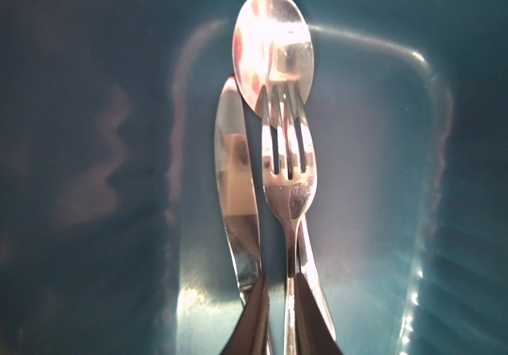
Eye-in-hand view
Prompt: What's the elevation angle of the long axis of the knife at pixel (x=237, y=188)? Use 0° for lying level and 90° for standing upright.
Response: 2 degrees.

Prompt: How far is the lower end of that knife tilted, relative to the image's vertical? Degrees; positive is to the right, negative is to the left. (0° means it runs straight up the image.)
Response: 7

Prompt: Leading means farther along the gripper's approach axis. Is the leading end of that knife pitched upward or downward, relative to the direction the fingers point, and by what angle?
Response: Upward by 70 degrees.

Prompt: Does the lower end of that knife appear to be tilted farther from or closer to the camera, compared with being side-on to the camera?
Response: Farther from the camera.

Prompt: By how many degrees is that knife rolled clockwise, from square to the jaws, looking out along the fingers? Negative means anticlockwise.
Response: -6

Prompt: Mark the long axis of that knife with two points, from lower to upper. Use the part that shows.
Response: (x=251, y=304) and (x=223, y=76)

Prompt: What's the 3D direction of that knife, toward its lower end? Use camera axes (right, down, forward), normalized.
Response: (0.12, 0.99, 0.12)

